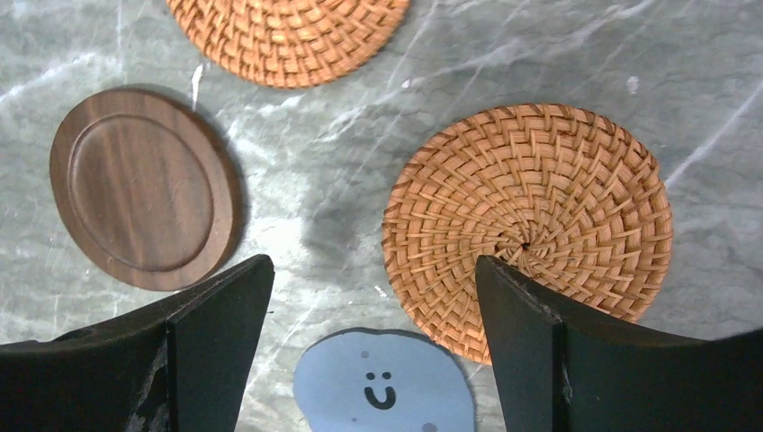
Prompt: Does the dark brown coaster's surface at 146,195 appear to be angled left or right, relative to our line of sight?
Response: Left

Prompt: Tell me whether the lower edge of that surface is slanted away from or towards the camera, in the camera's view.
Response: Away from the camera

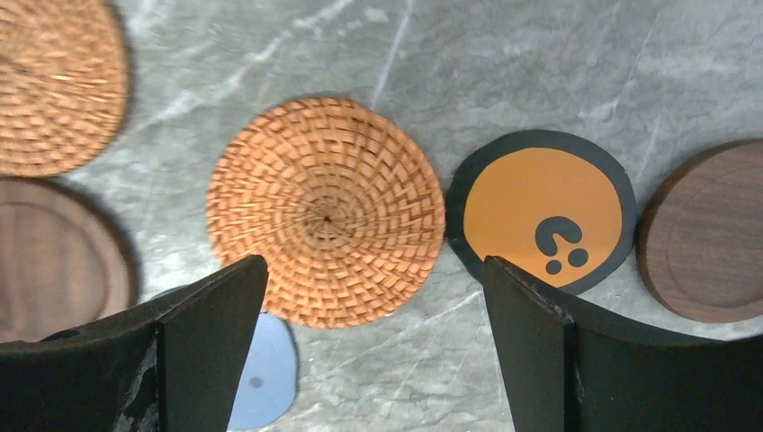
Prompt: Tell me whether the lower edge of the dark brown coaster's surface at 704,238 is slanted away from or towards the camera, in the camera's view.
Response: Away from the camera

